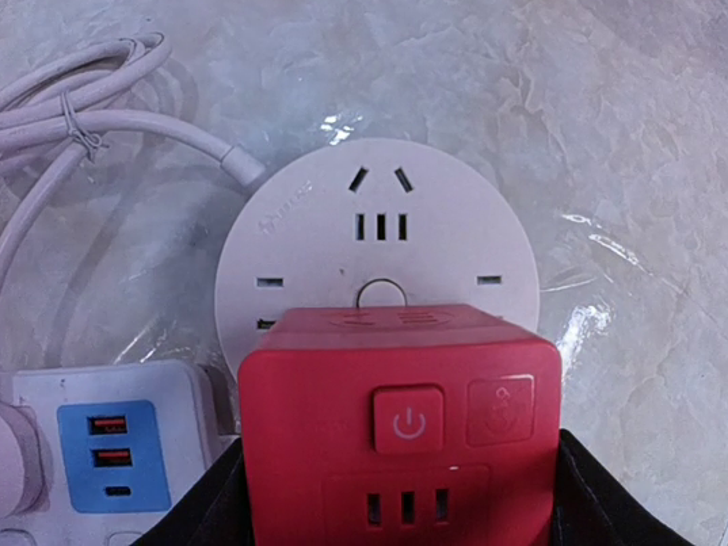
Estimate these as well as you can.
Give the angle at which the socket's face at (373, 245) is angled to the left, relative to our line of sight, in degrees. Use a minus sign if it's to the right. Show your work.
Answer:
Normal (right, down, forward): x=0.05, y=-0.03, z=-1.00
Result: -4
